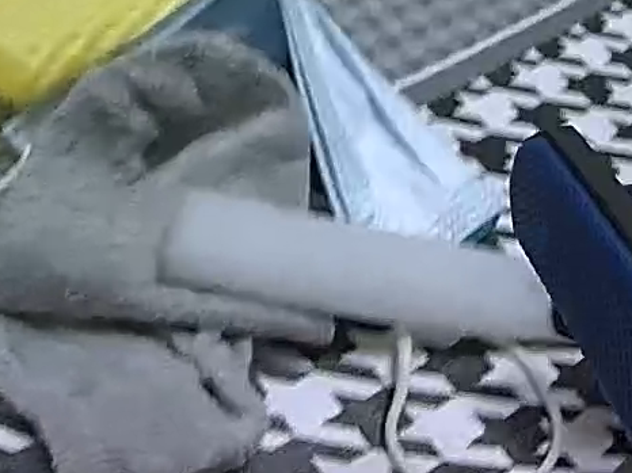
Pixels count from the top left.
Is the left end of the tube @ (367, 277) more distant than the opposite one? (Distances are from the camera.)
No
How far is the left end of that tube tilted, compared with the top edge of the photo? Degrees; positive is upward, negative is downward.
12
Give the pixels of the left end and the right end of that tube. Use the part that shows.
(169, 227) and (568, 313)
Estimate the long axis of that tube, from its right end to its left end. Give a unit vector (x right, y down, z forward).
(-0.94, -0.25, -0.22)
